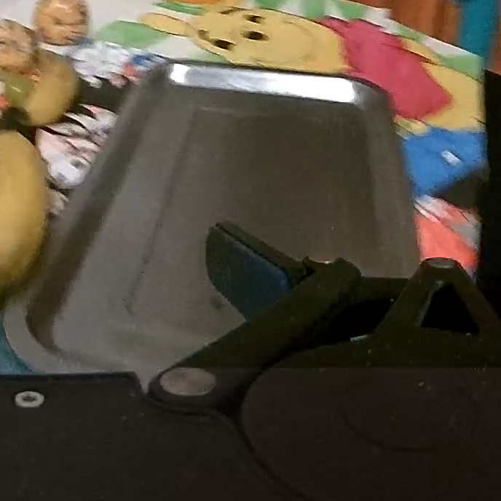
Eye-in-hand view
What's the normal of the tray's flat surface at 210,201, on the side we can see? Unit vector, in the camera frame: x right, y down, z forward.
[0.13, -0.69, -0.71]
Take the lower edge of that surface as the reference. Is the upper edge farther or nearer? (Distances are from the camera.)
farther
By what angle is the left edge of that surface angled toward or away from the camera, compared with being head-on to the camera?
toward by 7 degrees
